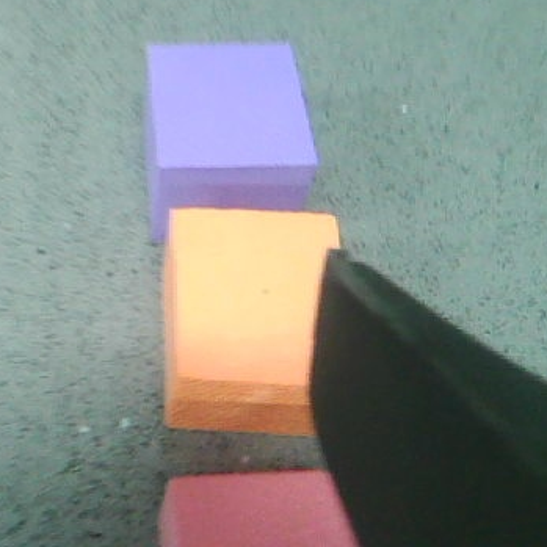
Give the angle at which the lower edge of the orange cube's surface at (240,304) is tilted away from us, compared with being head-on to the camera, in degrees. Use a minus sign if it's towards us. -23
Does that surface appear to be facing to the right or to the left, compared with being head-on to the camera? Right
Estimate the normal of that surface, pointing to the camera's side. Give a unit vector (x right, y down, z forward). x=0.18, y=-0.43, z=-0.89
